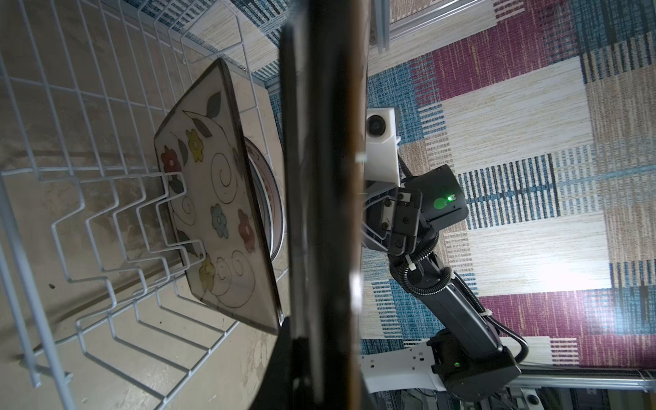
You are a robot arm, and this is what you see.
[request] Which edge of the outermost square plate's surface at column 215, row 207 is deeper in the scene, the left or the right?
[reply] left
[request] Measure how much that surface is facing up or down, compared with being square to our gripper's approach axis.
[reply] up by 13 deg
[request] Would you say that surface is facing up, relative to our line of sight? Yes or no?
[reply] no
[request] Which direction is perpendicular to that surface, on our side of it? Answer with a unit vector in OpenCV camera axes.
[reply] (-0.60, 0.20, -0.77)
